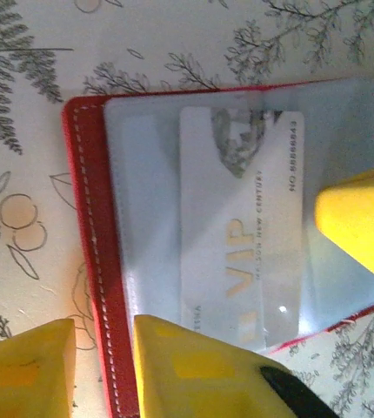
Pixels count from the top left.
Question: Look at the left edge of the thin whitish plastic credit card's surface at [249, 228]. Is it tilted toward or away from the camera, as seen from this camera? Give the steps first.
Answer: Normal (right, down, forward): [0.58, 0.10, -0.81]
Result: Toward.

